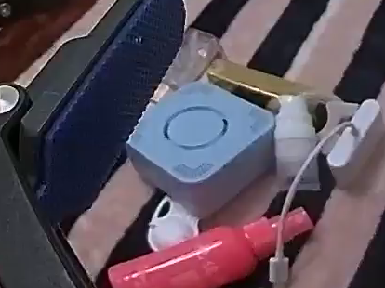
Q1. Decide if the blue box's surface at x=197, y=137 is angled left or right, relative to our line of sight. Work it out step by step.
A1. Normal (right, down, forward): x=-0.23, y=-0.72, z=-0.66
Result: left

